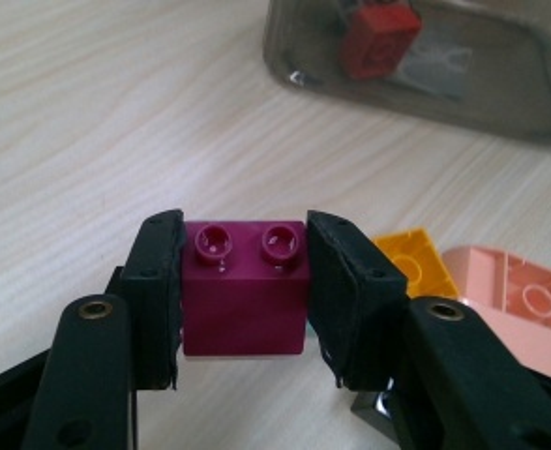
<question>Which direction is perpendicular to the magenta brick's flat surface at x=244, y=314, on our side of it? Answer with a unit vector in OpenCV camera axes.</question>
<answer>x=0.14, y=0.28, z=-0.95</answer>
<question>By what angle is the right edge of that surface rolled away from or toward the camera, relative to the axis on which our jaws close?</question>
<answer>0°.</answer>
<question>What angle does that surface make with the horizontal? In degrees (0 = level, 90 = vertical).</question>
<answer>44°.</answer>
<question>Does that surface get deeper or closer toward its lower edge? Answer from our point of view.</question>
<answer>Deeper.</answer>
